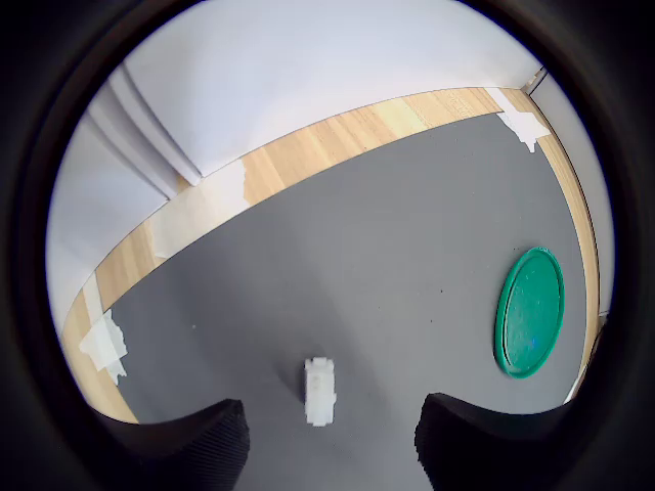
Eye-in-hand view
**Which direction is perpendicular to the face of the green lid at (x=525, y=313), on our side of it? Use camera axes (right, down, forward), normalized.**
(0.06, -0.19, -0.98)

